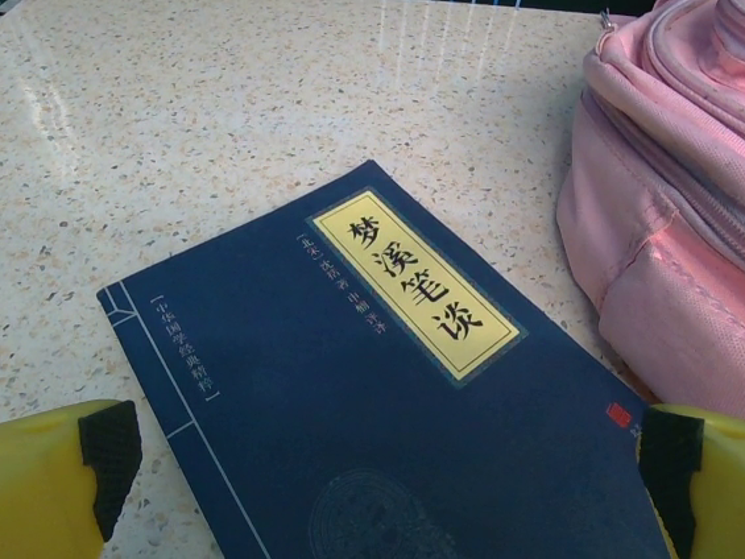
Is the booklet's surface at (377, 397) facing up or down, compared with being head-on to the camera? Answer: up
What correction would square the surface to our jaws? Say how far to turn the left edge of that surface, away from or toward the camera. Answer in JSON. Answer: {"turn": "away", "degrees": 3}
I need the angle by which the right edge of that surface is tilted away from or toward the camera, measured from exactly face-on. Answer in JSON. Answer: {"direction": "away", "degrees": 2}
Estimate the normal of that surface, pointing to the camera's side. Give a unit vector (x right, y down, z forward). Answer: (0.03, -0.60, -0.80)
